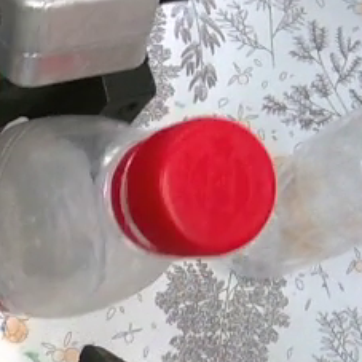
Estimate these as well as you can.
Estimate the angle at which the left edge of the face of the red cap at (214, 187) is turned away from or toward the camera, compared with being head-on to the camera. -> 30° toward
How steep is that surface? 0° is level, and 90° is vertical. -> 20°
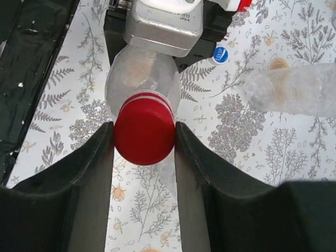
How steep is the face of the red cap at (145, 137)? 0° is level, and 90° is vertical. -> 19°
